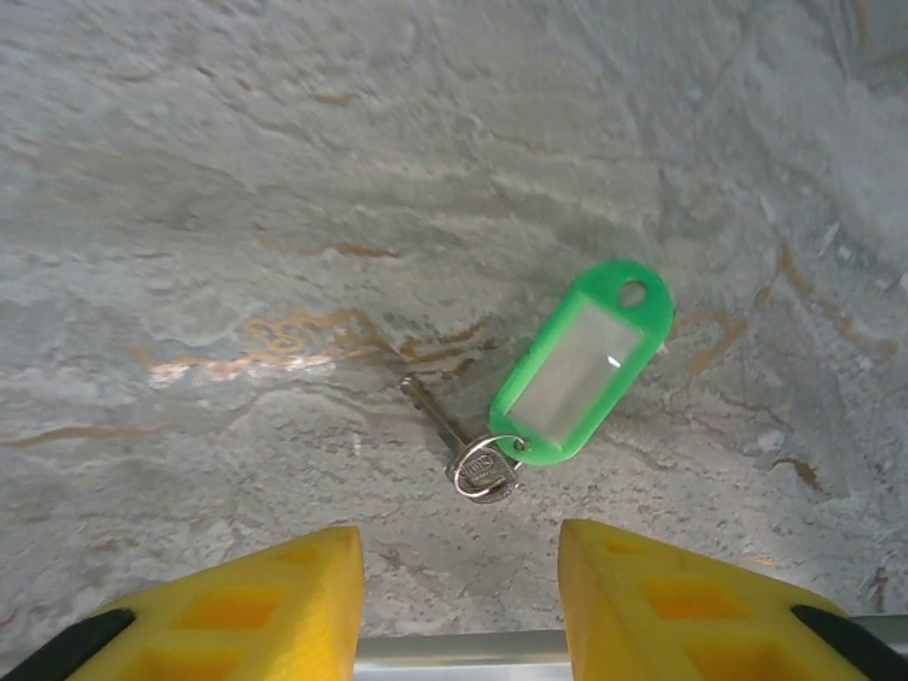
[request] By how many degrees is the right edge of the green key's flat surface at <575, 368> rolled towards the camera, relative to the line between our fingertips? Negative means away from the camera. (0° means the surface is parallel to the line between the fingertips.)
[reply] 1
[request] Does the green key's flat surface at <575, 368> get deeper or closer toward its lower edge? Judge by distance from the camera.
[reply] Deeper
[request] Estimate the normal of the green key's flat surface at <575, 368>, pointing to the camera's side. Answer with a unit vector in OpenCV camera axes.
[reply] x=-0.02, y=0.37, z=-0.93
